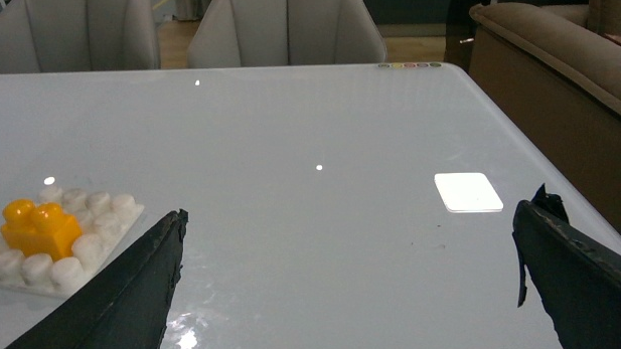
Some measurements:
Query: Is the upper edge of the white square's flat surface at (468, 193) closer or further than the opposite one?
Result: further
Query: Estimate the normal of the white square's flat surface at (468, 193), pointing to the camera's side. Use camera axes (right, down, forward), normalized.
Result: x=0.01, y=-0.80, z=-0.60
